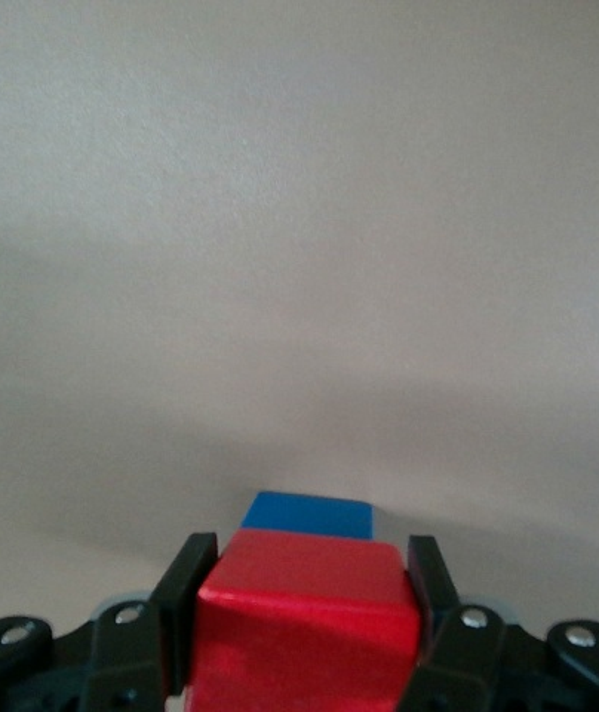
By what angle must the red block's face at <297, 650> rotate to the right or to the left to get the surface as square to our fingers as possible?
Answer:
0 degrees
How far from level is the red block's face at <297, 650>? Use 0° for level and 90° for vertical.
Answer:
3 degrees
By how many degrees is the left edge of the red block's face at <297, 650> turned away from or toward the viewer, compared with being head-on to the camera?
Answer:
5 degrees away
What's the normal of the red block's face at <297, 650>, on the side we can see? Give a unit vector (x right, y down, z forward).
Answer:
(-0.08, 0.07, -0.99)
